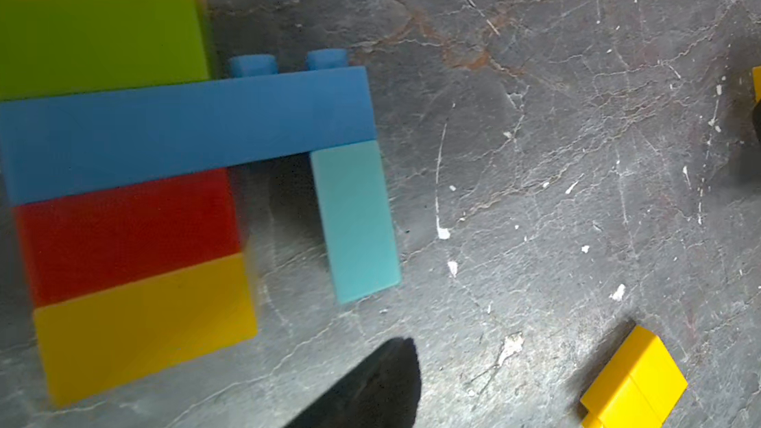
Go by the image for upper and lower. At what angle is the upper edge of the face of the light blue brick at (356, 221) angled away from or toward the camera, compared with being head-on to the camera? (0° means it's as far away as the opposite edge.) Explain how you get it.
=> Normal (right, down, forward): x=0.15, y=0.14, z=-0.98
Result: Toward by 9°.
